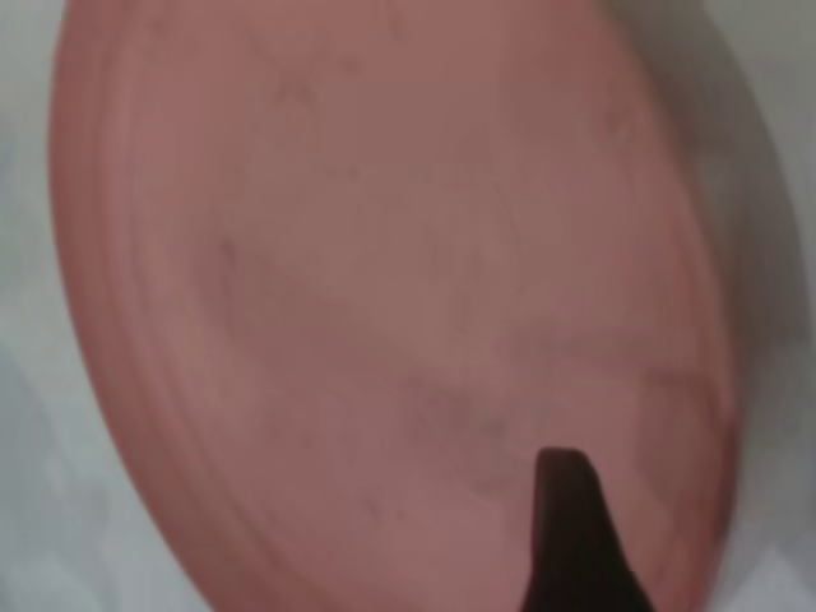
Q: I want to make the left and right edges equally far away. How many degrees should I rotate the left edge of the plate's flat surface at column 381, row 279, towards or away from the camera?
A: Turn it towards the camera by 44 deg
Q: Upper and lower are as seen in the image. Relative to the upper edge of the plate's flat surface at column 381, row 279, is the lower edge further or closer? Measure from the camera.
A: Further
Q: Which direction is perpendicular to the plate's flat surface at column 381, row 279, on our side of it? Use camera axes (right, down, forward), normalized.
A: (-0.65, 0.25, -0.72)
